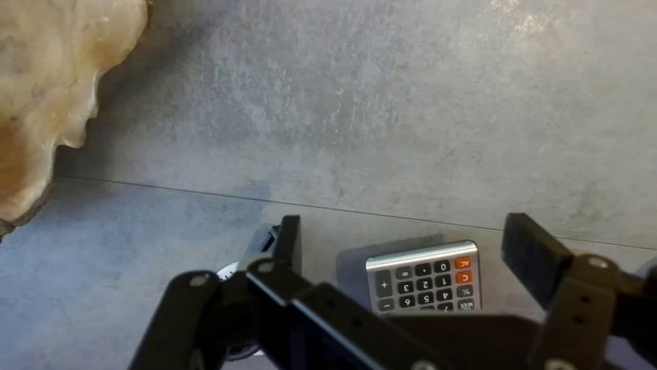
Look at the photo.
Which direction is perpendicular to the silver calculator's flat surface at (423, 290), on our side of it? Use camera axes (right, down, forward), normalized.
x=0.05, y=0.18, z=-0.98
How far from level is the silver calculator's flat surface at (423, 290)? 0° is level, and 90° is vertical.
6 deg
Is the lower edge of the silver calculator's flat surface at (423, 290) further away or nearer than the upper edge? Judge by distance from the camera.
further away
